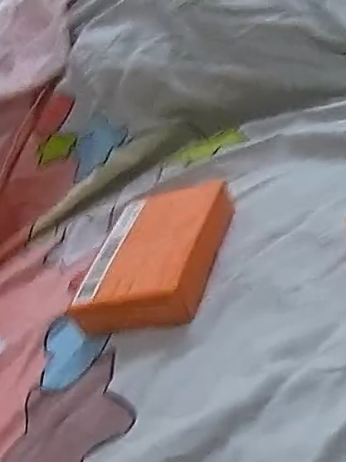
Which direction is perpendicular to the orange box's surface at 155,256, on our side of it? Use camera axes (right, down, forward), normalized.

(-0.39, -0.77, -0.50)

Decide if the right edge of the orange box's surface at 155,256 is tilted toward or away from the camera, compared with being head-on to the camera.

toward the camera

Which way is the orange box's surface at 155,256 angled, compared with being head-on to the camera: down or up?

up

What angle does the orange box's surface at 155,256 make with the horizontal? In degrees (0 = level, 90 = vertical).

2 degrees

